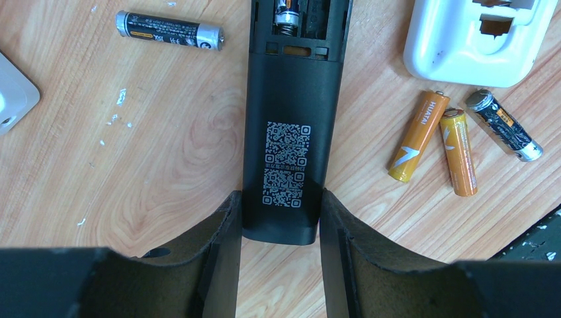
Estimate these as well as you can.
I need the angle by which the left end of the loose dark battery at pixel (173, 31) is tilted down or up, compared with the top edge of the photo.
10 deg up
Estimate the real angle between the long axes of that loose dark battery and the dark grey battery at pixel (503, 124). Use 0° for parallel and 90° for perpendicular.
30 deg
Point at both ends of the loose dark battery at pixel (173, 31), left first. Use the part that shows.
(115, 21) and (223, 41)
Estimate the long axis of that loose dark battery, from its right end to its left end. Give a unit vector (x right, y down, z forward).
(-0.99, -0.17, -0.03)
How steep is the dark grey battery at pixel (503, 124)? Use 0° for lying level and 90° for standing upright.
0 deg
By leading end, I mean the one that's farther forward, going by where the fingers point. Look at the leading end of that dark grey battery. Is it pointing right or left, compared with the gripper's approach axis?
left
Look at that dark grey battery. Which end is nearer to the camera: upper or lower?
the upper end
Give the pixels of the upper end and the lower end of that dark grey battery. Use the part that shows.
(473, 92) and (535, 159)
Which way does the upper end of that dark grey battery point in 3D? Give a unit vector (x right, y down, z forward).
(-0.77, -0.61, -0.20)
